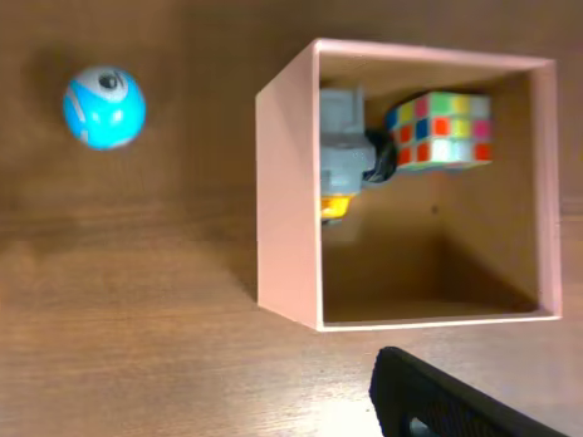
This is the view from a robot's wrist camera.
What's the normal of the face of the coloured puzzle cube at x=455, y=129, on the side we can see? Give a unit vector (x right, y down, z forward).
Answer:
[0.41, -0.06, -0.91]
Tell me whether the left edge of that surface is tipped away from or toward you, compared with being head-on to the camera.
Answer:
toward
